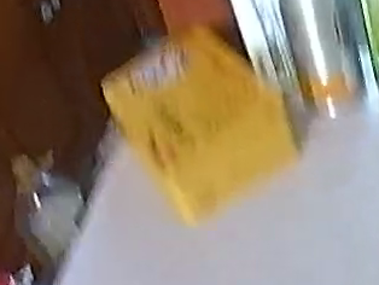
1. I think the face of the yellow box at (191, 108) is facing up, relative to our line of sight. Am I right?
yes
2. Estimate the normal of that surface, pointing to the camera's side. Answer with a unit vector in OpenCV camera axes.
[-0.36, -0.75, -0.55]
